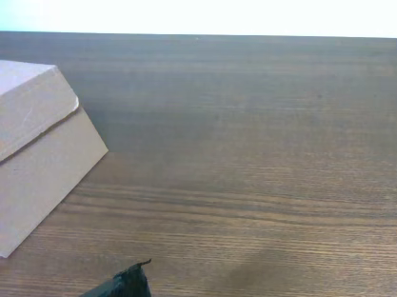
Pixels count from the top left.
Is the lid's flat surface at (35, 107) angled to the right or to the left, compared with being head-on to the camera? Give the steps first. Normal (right, down, forward): x=0.88, y=0.09, z=-0.47
Result: Right.
